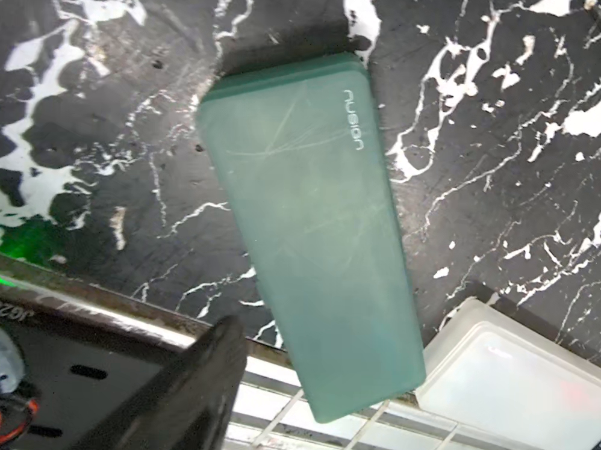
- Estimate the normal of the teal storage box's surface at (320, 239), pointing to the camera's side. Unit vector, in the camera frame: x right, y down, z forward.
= [0.03, 0.60, -0.80]
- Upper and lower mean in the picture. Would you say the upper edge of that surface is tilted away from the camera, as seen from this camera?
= No.
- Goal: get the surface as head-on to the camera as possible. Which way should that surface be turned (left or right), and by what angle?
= Turn it 5° left.
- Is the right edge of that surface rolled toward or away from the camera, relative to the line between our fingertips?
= Away.
